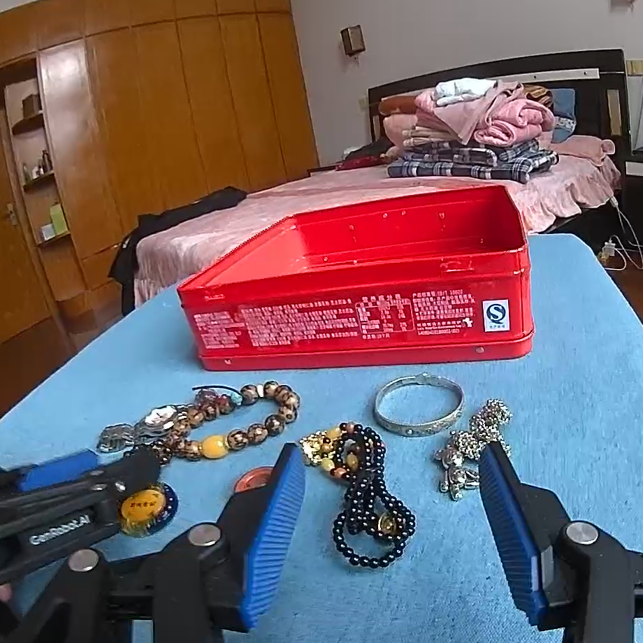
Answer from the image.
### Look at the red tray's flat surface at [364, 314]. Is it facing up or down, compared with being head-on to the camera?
Down.

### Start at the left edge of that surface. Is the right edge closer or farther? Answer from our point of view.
Closer.

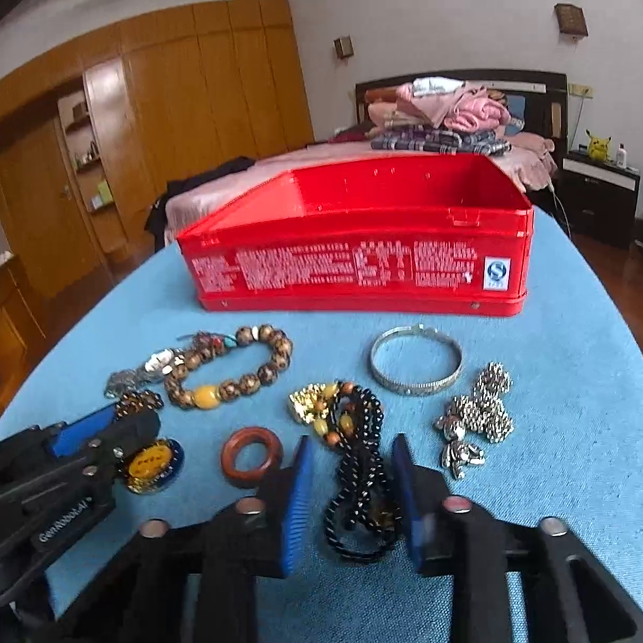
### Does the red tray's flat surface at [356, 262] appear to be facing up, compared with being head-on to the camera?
No.

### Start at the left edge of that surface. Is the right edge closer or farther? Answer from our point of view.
Closer.

